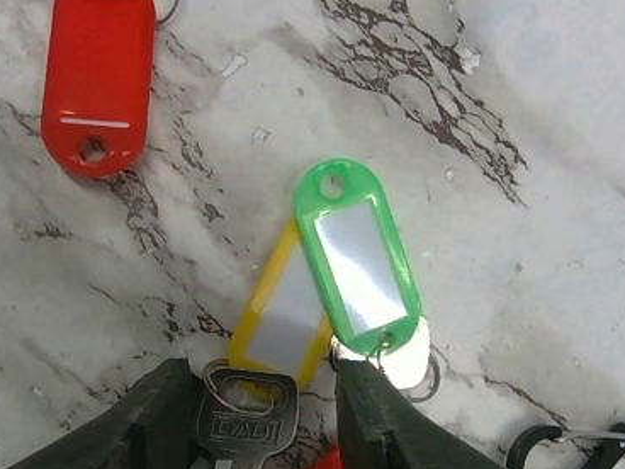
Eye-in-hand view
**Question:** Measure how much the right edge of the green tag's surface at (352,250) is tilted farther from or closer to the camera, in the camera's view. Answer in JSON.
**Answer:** {"direction": "farther", "degrees": 15}

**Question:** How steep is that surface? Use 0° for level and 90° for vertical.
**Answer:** 5 degrees

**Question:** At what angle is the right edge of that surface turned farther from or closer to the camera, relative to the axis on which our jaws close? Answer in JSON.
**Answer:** {"direction": "farther", "degrees": 9}

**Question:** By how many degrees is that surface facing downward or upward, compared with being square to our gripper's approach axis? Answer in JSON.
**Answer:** {"direction": "up", "degrees": 43}

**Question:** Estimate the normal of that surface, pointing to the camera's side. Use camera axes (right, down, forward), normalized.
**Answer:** x=0.21, y=0.04, z=-0.98

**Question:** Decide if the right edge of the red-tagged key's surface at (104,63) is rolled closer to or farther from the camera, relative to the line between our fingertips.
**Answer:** farther

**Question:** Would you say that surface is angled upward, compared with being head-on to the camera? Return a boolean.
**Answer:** true

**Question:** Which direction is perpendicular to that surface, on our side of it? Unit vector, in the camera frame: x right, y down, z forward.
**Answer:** x=0.19, y=-0.24, z=-0.95

